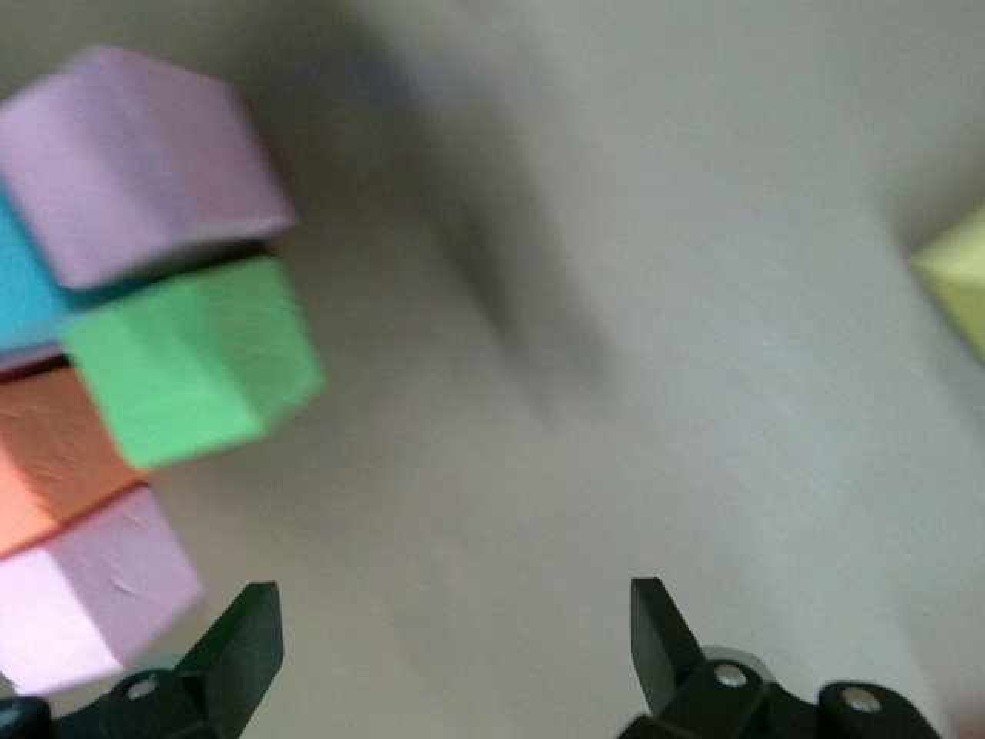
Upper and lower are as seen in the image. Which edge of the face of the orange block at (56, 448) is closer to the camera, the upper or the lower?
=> Lower.
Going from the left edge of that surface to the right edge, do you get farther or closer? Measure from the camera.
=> Farther.
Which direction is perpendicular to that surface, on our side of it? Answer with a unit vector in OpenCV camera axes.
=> [0.88, -0.41, -0.26]
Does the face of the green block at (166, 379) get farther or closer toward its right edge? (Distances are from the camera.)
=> Closer.
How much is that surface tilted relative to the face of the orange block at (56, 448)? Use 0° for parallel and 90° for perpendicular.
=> 89°.
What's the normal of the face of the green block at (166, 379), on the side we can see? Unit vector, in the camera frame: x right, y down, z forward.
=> [-0.14, 0.26, -0.95]
